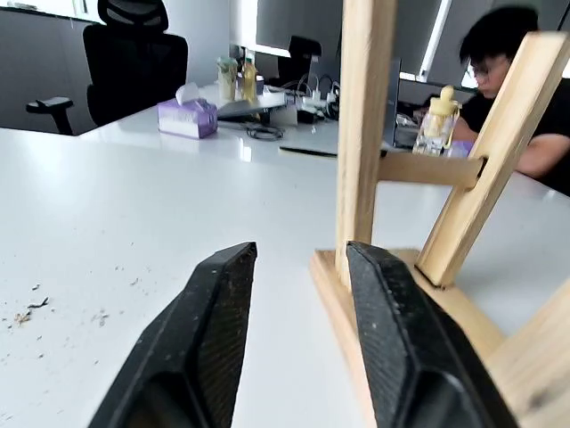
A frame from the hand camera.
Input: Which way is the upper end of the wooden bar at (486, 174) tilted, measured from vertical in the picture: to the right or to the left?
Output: Right
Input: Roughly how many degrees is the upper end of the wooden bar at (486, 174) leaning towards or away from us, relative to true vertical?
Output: Away by 8°
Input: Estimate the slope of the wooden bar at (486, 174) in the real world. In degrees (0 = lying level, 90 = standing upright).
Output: 81°
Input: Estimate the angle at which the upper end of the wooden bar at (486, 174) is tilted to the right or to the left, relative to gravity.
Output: Left by 2°
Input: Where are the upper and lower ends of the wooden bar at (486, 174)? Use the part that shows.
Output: (555, 31) and (429, 281)
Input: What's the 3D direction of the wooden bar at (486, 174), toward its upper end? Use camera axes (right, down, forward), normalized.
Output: [0.22, -0.91, -0.35]
